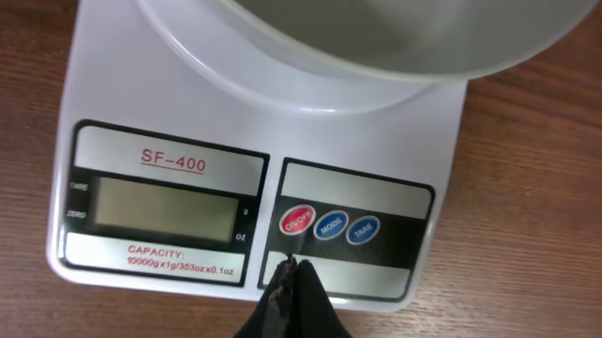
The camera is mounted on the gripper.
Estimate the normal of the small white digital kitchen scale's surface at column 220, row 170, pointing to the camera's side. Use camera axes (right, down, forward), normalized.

[0.17, 0.14, -0.98]

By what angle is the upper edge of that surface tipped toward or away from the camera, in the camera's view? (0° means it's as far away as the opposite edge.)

8 degrees toward the camera

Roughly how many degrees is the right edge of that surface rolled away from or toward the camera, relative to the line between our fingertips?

10 degrees away from the camera

